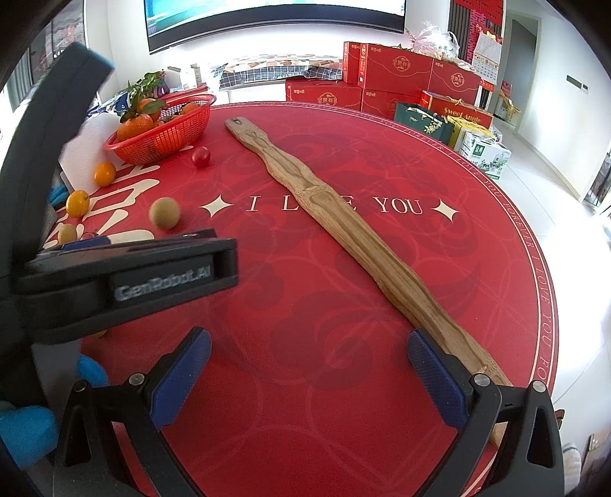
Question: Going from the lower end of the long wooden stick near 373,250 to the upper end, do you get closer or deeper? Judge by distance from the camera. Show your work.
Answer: Ends: upper 226,121; lower 498,396
Axis, lower to upper (right, down, forward): x=-0.54, y=-0.65, z=0.54
Result: Deeper.

